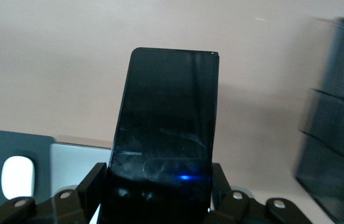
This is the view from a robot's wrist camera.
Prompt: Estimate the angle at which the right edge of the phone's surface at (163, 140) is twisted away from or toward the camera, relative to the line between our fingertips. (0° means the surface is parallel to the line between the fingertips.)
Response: 5 degrees toward

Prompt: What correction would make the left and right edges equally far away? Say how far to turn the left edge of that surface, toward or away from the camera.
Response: turn it 7 degrees toward the camera

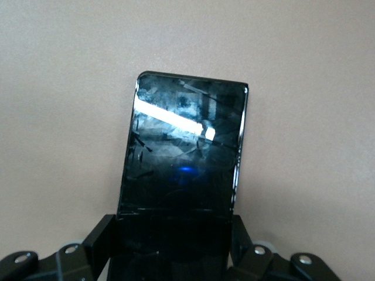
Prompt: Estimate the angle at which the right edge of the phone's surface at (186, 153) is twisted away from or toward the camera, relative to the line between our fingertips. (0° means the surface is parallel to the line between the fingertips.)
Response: 3 degrees toward

